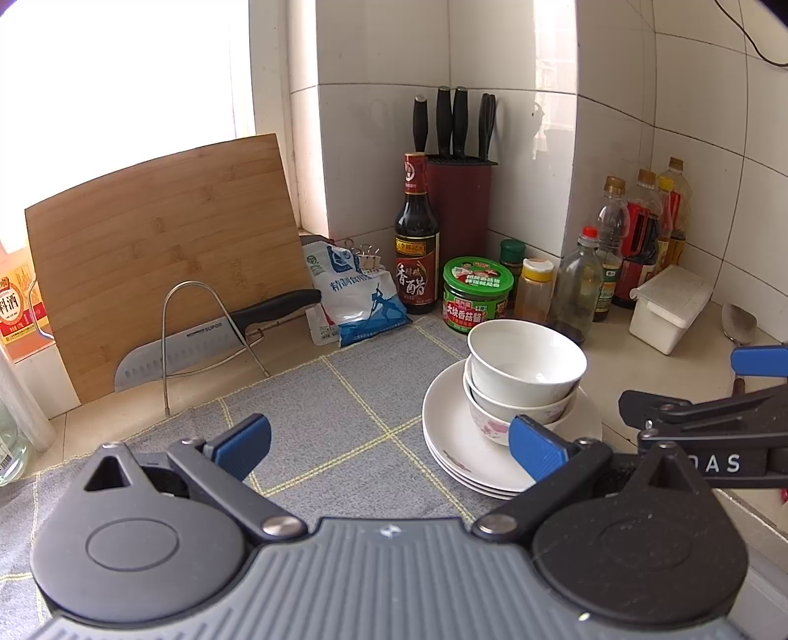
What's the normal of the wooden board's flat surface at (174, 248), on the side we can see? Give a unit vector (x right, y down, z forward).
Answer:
x=0.61, y=0.10, z=-0.79
